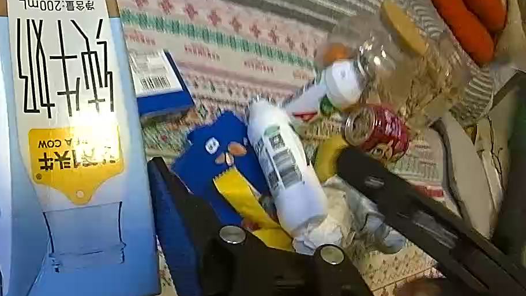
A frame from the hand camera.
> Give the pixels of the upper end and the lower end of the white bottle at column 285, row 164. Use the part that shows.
column 257, row 98 and column 308, row 231
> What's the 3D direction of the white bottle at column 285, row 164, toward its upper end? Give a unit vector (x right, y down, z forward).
[-0.34, -0.81, 0.47]
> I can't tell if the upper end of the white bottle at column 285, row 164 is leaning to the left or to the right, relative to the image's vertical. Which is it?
To the left.
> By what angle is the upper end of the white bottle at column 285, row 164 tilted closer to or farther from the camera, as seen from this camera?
25 deg farther from the camera.
